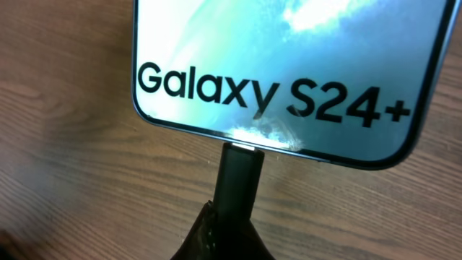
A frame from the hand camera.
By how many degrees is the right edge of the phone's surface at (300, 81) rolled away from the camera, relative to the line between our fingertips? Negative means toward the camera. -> -20
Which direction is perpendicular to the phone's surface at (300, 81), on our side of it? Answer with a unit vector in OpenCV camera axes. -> x=-0.33, y=0.19, z=-0.92
